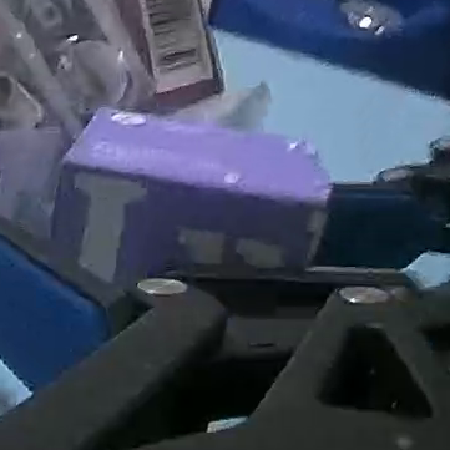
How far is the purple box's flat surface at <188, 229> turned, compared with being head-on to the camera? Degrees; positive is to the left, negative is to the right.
6

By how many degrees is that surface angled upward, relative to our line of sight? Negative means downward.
-21

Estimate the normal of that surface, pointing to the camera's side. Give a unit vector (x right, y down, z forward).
[-0.06, 0.36, -0.93]

